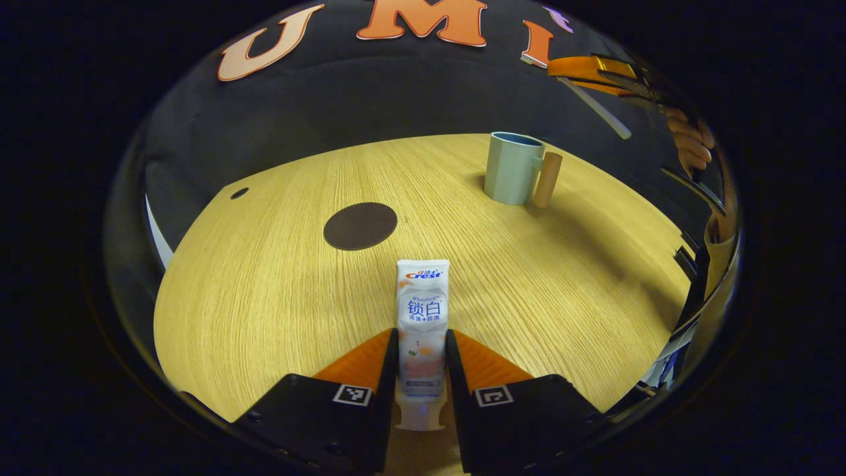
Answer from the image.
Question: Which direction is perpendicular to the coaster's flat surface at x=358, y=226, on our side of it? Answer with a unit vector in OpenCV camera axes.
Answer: x=0.00, y=-0.72, z=-0.70

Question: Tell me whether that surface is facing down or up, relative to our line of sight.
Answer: Up

